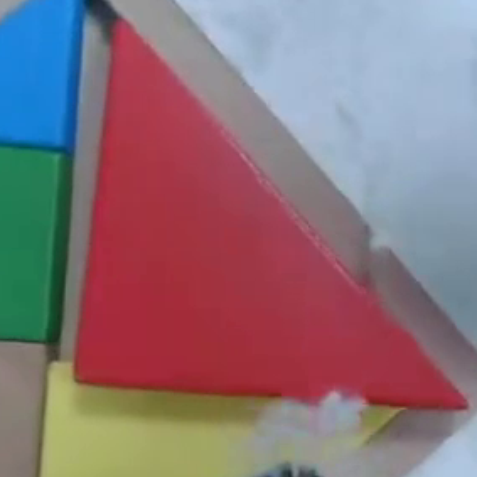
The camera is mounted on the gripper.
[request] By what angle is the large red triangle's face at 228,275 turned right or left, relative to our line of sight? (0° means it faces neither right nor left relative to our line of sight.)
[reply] left by 1 degree
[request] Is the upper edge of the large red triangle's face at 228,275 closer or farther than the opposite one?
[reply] farther
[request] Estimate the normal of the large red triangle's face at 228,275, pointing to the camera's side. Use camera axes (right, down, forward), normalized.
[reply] [0.00, -0.19, -0.98]
